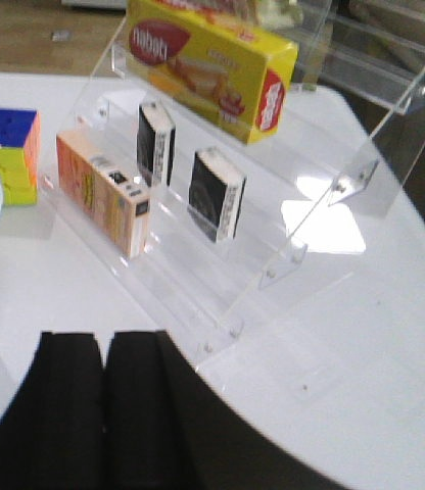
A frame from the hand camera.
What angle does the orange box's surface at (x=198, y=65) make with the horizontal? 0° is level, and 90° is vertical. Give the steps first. Normal (right, down, forward): (-0.73, 0.41, -0.55)
Up: (0.18, -0.72, -0.67)
Result: 87°
